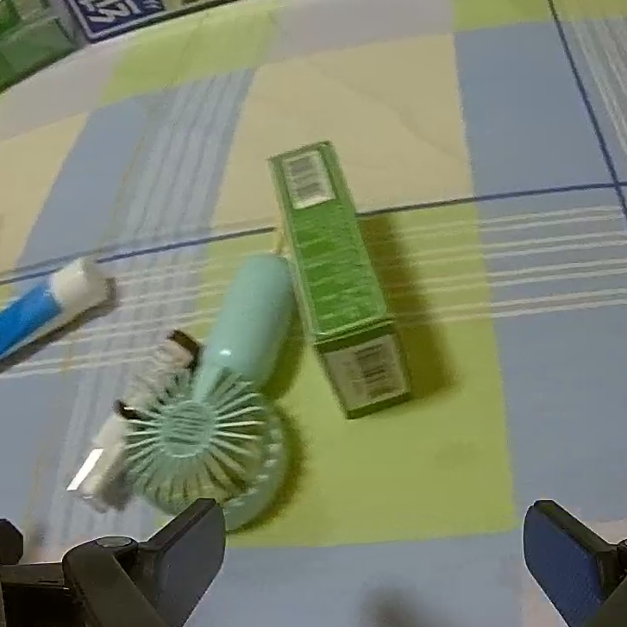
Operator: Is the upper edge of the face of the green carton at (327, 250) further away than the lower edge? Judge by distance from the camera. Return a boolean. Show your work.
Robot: Normal (right, down, forward): x=-0.27, y=-0.60, z=-0.75
Result: true
